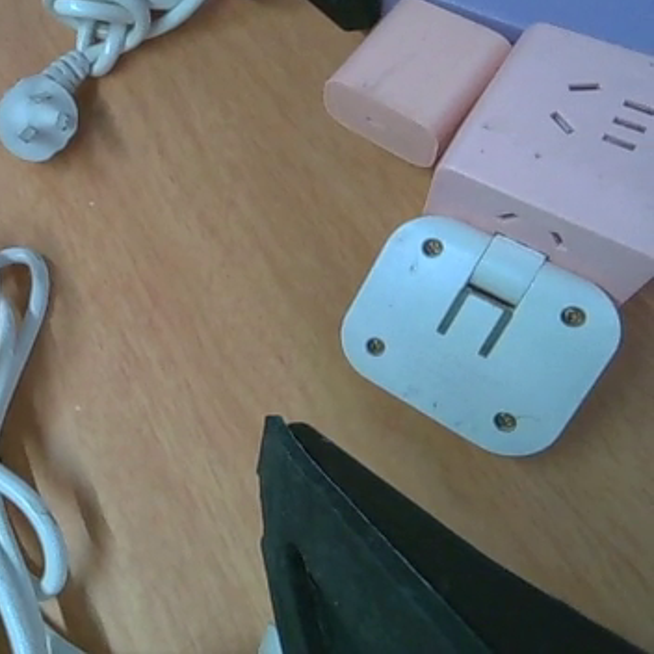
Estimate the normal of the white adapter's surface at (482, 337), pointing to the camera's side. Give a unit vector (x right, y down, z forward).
(-0.21, 0.10, -0.97)
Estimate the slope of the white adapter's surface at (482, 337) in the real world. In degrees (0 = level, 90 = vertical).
27°
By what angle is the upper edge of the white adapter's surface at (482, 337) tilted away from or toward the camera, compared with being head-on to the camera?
toward the camera by 6°
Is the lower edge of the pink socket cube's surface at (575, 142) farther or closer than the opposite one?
closer
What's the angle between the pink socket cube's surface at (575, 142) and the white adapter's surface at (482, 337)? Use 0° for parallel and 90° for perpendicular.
28°
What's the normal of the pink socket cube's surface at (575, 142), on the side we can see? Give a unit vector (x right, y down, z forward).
(0.04, -0.31, -0.95)
